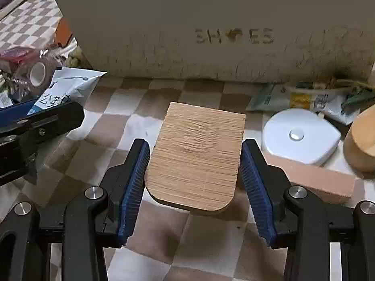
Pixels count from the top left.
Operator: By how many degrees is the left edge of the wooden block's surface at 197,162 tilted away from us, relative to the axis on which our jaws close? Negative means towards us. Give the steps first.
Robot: Normal (right, down, forward): (-0.04, -0.48, -0.88)
Line between the fingertips: (1.00, 0.01, -0.03)
Result: 1
